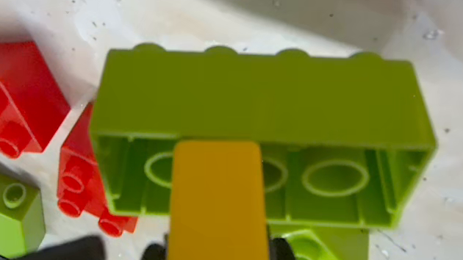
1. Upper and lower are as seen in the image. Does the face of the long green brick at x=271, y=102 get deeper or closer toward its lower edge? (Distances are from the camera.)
Closer
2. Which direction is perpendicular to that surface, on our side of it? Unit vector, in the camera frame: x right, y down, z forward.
[0.03, -0.46, -0.89]
